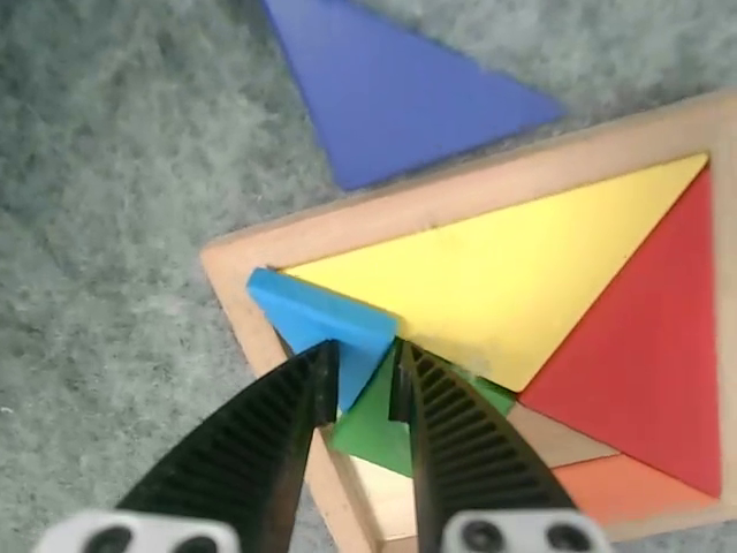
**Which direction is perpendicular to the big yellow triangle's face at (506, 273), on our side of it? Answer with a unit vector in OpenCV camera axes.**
x=-0.03, y=0.42, z=-0.91

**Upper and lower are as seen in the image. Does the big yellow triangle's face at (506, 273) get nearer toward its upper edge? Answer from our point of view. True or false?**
True

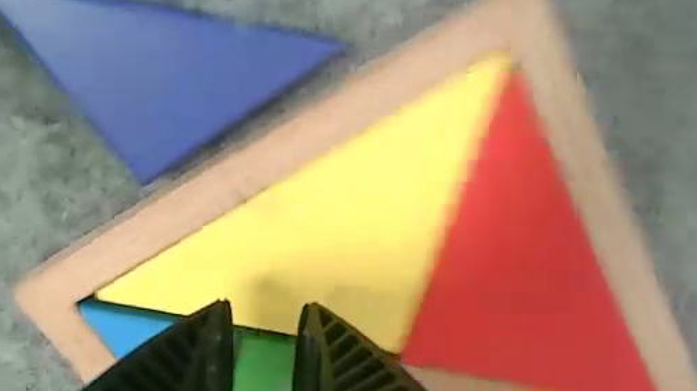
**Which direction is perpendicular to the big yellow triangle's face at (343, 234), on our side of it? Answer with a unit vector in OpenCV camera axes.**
x=0.15, y=0.29, z=-0.94

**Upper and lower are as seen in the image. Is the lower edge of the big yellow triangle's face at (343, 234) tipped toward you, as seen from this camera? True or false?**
False

